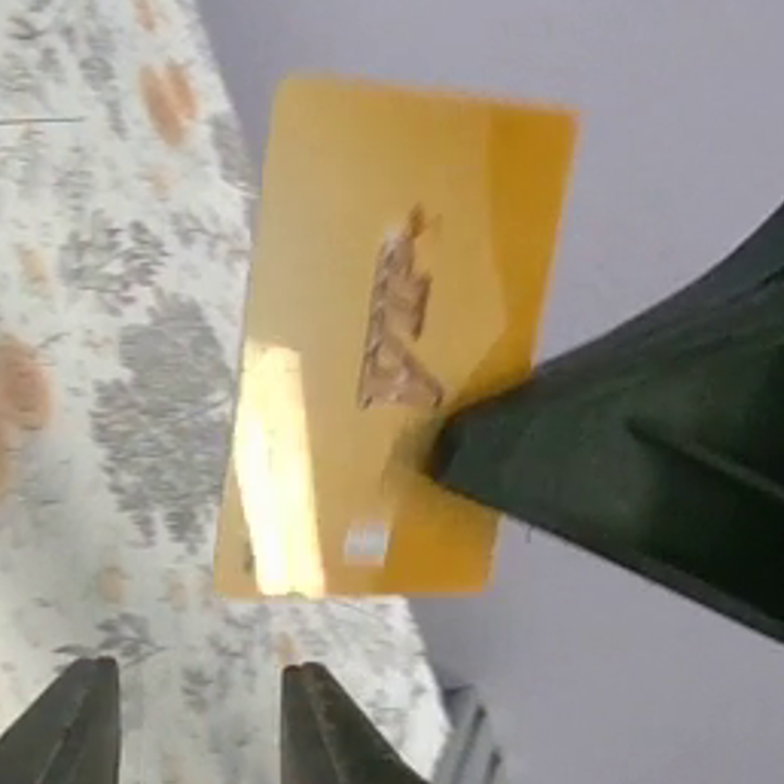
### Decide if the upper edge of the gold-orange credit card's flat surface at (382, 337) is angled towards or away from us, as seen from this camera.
towards

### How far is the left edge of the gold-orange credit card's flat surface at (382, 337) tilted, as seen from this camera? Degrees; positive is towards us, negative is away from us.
25

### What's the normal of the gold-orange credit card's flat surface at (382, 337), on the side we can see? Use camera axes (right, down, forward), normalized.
(0.41, 0.23, -0.88)

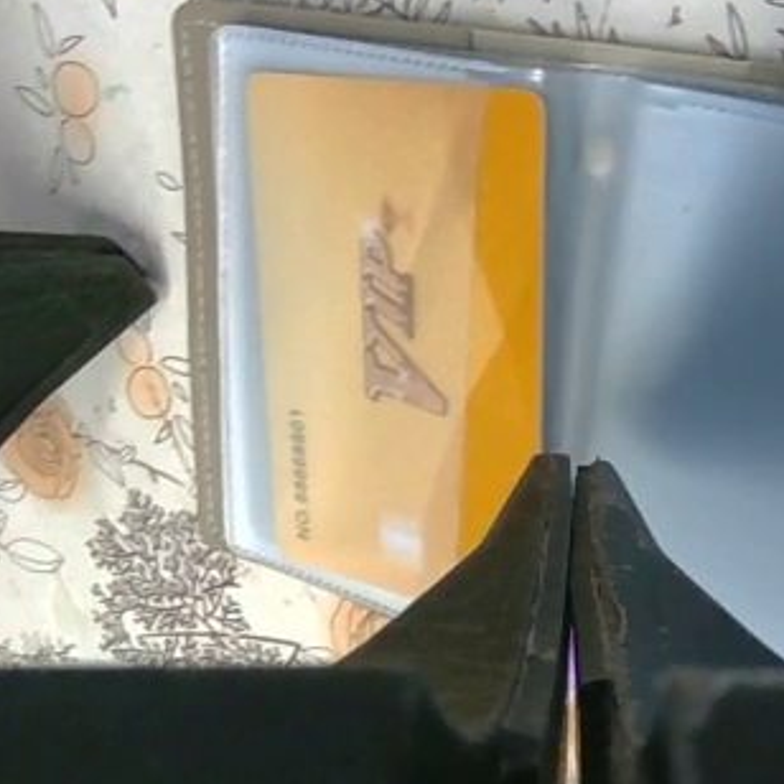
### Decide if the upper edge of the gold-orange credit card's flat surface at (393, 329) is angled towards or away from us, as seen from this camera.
towards

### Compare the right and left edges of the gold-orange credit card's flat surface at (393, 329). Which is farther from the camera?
left

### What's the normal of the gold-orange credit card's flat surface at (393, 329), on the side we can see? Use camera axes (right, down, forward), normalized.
(-0.64, 0.26, -0.72)

